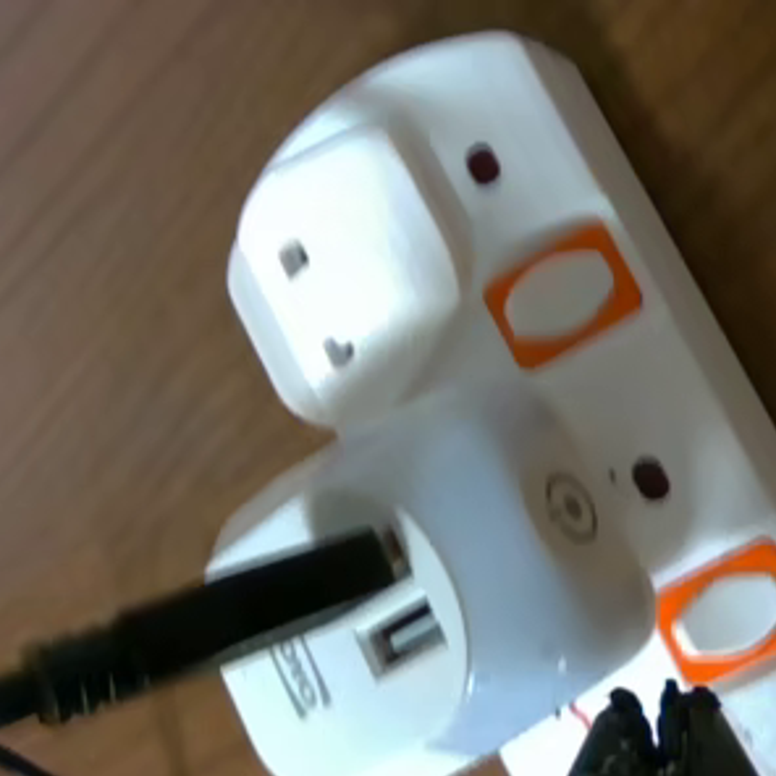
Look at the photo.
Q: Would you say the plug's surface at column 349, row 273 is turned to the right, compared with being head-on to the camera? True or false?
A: false
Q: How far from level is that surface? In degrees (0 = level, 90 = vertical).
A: 2 degrees
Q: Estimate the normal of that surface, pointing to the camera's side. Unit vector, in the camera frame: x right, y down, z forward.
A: x=-0.69, y=0.13, z=-0.71
